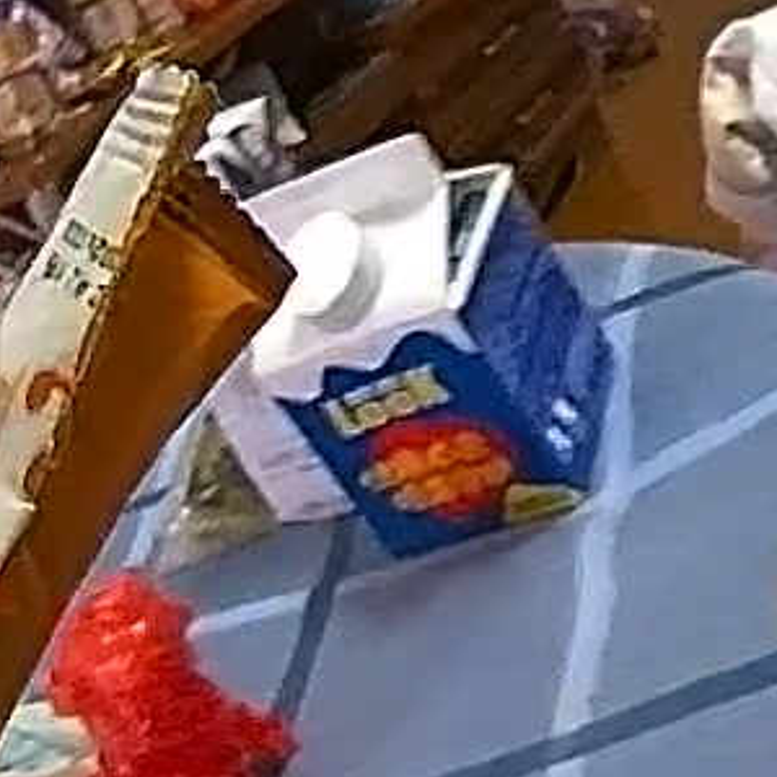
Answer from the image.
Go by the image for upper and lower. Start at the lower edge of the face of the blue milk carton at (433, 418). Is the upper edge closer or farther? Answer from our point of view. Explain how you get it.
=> Normal (right, down, forward): [-0.24, 0.62, -0.75]
Result: closer
